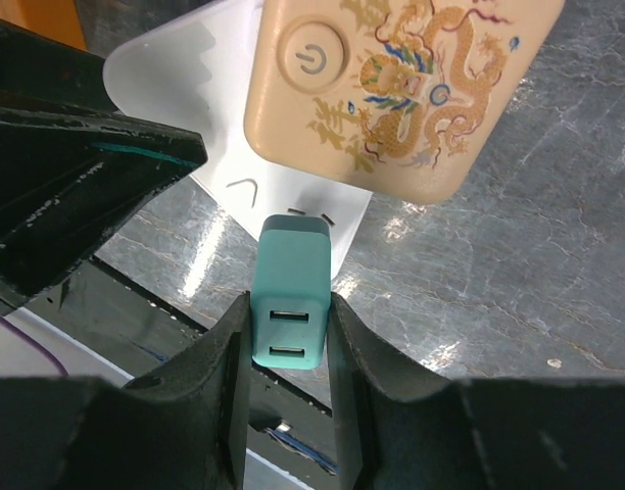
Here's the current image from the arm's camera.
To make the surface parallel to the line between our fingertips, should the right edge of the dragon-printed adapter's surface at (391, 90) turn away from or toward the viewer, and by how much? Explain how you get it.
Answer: Normal (right, down, forward): x=-0.11, y=0.60, z=-0.79
Line between the fingertips: x=1.00, y=-0.01, z=0.04
Result: turn it 9 degrees away from the viewer
